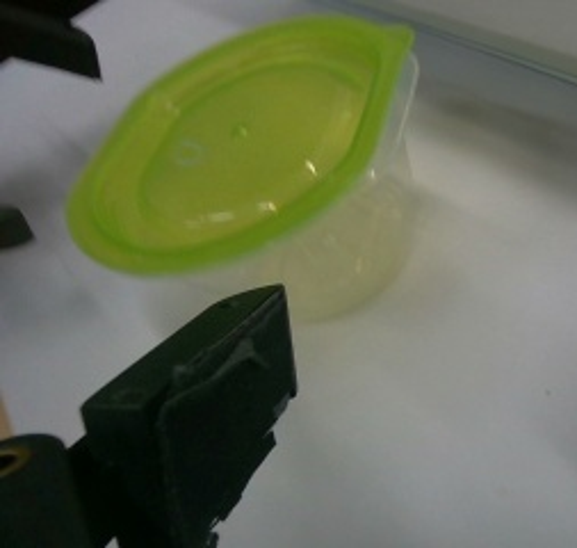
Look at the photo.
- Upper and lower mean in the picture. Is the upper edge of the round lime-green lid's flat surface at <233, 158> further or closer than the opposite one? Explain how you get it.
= Normal (right, down, forward): [-0.50, -0.50, -0.71]
Result: Further
